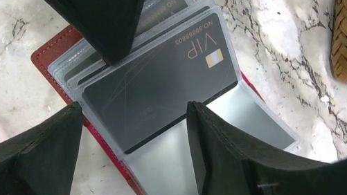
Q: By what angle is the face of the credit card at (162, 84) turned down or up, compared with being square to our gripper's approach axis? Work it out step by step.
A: Normal (right, down, forward): [0.44, 0.45, -0.78]
Fingers: [-0.06, -0.82, 0.57]
Result: 25° up.
